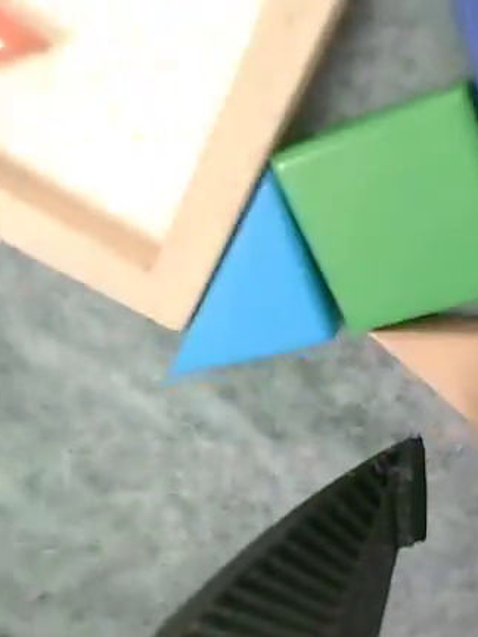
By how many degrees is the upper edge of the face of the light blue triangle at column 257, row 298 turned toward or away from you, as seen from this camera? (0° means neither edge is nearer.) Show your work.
Normal (right, down, forward): [-0.33, 0.39, -0.86]
Result: 23° toward me
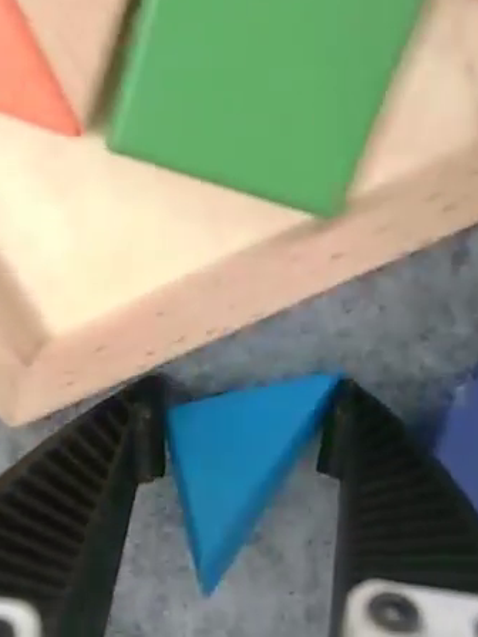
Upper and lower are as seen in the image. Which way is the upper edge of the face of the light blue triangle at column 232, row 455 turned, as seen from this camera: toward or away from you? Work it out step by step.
Normal (right, down, forward): [-0.03, -0.49, -0.87]
Result: away from me
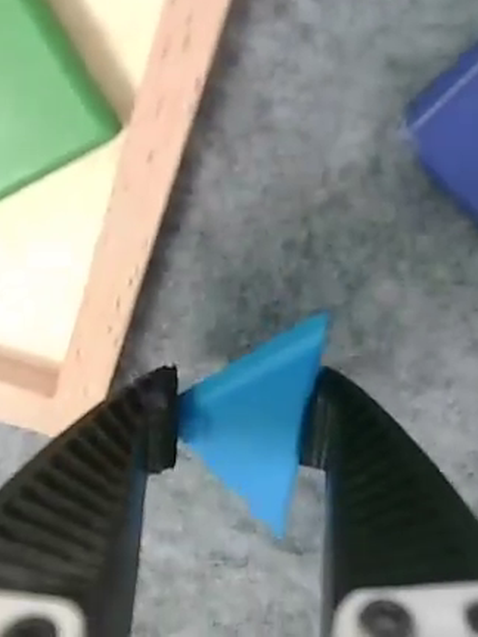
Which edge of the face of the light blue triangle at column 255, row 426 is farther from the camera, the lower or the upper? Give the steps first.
Normal (right, down, forward): [-0.10, 0.38, -0.92]
Result: the lower edge
